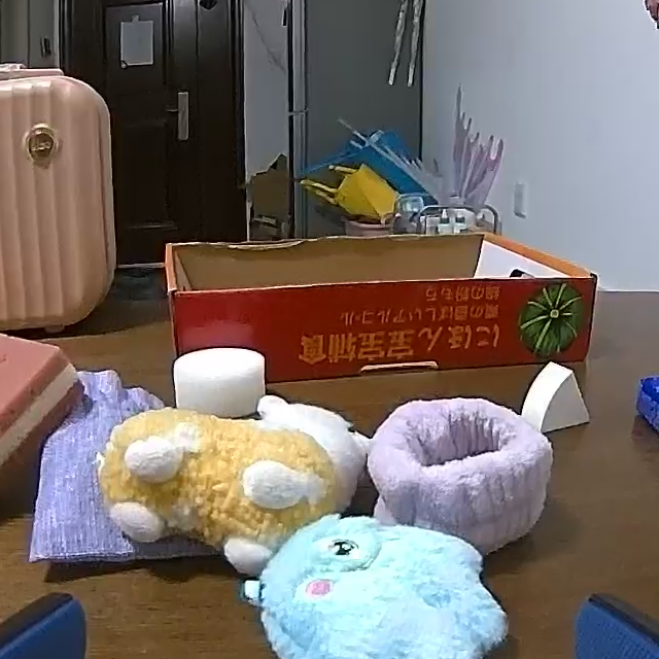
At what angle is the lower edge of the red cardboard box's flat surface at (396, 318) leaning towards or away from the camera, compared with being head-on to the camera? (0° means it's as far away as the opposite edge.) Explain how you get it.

Normal (right, down, forward): [0.21, 0.28, -0.94]
Result: Away by 17°.

